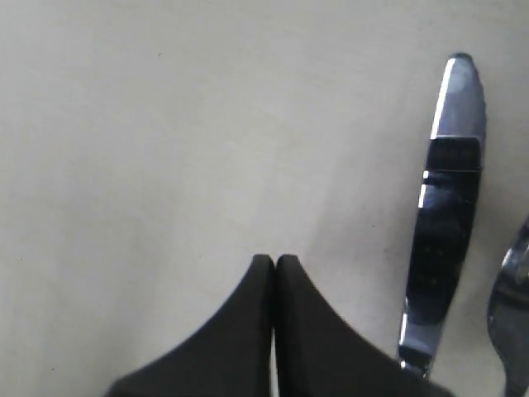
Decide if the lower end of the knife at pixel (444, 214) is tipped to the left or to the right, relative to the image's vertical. left
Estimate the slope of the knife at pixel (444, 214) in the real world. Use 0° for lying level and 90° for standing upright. 0 degrees
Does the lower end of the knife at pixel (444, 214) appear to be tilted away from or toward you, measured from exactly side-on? away
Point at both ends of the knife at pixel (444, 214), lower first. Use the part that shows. (417, 375) and (471, 53)
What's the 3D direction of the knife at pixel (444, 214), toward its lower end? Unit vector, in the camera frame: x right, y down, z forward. (-0.11, 0.98, 0.17)
